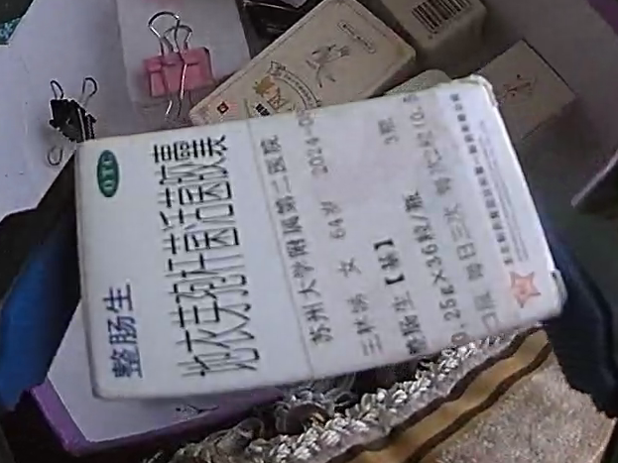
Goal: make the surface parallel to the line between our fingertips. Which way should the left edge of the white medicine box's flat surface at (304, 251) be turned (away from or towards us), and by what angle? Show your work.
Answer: Normal (right, down, forward): (0.04, -0.21, -0.98)
Line between the fingertips: (1.00, 0.00, 0.01)
Result: turn it away from us by 2 degrees
